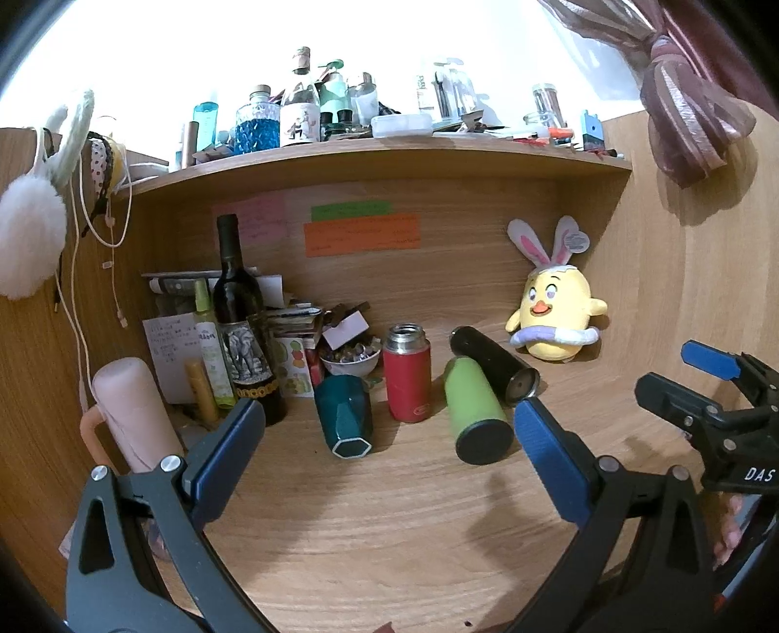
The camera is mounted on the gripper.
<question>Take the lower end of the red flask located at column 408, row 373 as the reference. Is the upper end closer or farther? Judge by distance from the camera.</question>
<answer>closer</answer>
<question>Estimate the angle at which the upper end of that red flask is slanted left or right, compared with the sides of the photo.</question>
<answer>left by 5°</answer>
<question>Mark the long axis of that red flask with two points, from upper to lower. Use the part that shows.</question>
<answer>column 404, row 323 and column 412, row 422</answer>
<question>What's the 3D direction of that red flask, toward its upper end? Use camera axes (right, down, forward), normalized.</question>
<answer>(-0.10, -0.97, -0.21)</answer>
